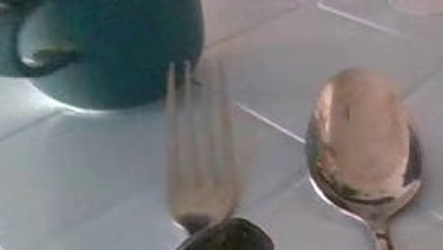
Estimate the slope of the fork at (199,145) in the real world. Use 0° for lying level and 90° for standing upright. 2 degrees.
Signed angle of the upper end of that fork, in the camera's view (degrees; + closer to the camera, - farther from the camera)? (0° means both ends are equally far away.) -59
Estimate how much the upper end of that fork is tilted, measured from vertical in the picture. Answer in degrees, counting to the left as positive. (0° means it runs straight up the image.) 3
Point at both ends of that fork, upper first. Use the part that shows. (195,55) and (203,232)
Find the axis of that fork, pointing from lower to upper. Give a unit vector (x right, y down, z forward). (-0.04, -0.50, 0.86)
